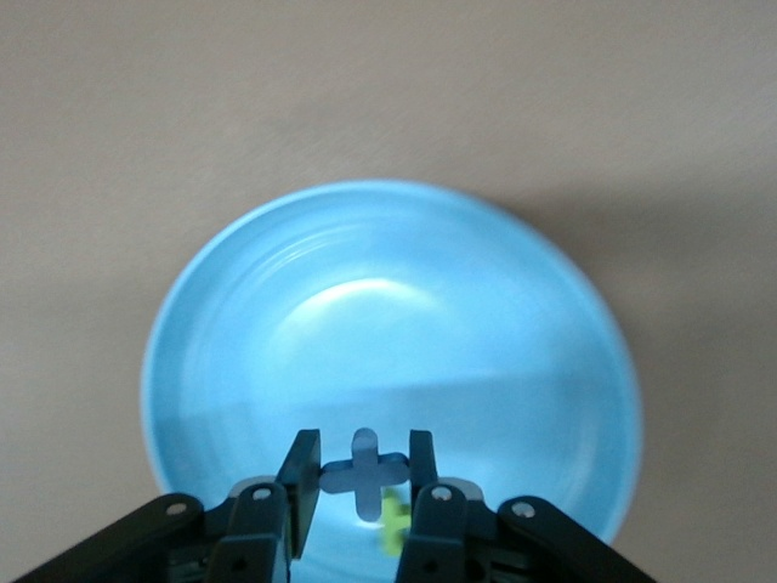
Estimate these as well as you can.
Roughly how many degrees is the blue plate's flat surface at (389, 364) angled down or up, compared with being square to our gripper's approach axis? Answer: Down by 6 degrees
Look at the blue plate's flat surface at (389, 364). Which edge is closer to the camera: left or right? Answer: The right edge
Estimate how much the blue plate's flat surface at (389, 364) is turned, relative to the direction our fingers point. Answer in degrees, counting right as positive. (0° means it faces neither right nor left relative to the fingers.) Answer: -8
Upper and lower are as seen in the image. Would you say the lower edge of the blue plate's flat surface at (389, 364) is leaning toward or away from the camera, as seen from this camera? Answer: Away from the camera
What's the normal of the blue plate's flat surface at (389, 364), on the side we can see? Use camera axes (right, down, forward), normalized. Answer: [-0.15, 0.19, -0.97]
